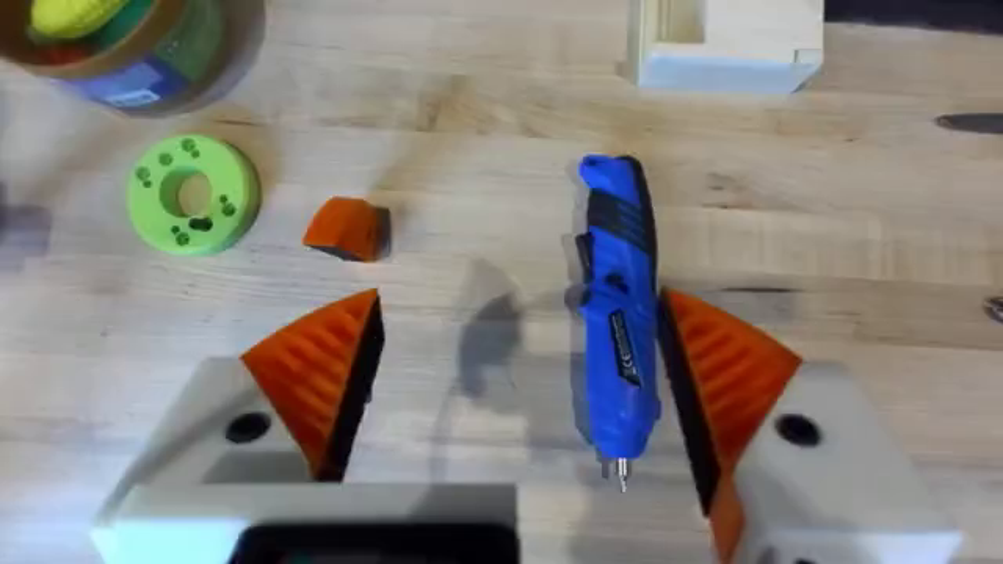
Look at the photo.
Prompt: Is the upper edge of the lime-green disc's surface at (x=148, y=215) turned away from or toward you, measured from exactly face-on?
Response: Away.

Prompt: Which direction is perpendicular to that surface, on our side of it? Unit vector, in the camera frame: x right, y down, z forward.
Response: x=-0.03, y=-0.08, z=-1.00

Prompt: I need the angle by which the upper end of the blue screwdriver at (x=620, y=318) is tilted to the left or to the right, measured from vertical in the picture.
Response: 0 degrees.

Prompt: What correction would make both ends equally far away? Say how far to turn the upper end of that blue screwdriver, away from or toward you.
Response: Turn it toward me by 4 degrees.

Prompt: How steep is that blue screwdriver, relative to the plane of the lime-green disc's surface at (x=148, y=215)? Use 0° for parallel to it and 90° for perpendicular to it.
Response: 3 degrees.

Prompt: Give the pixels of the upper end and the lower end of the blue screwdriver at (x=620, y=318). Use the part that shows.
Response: (x=618, y=154) and (x=621, y=490)

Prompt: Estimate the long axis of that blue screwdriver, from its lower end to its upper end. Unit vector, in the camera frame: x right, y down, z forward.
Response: x=0.02, y=-0.99, z=0.12

